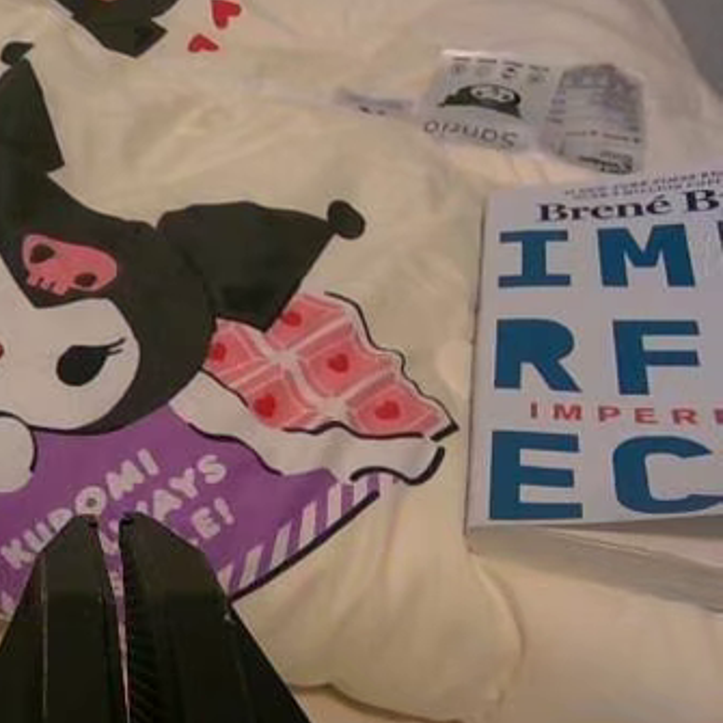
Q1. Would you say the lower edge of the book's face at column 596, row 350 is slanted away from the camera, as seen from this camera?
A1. no

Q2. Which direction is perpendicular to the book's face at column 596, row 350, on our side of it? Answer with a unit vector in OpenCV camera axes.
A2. (-0.03, -0.76, -0.65)

